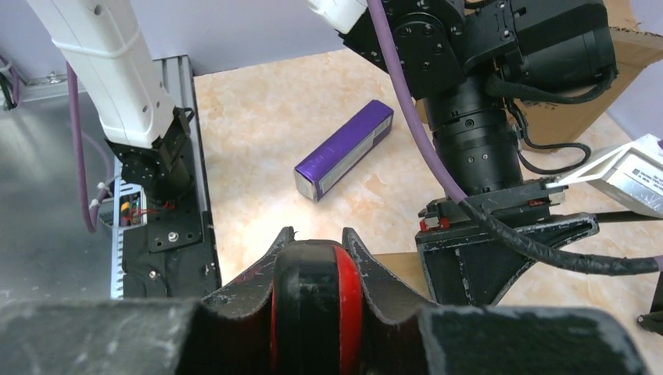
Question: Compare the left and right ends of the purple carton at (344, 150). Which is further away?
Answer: Right.

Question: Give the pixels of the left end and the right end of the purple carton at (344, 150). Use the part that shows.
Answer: (300, 192) and (389, 107)

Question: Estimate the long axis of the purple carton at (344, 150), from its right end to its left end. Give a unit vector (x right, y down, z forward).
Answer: (-0.64, 0.64, -0.42)

